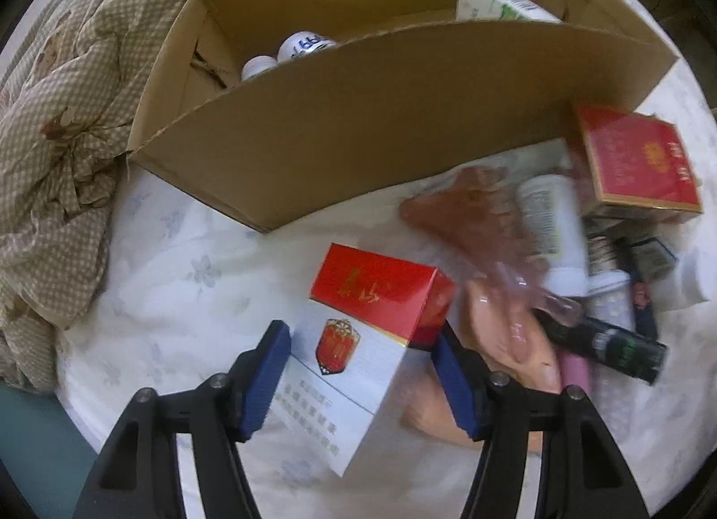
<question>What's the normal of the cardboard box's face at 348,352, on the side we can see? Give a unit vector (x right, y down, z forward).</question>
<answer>[-0.56, -0.35, -0.75]</answer>
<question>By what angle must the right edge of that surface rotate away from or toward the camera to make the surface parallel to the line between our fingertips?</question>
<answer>turn it 34° away from the camera</answer>
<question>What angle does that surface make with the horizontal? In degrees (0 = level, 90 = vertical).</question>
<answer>27°</answer>
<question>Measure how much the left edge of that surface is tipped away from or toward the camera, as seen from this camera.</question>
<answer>36° away from the camera</answer>
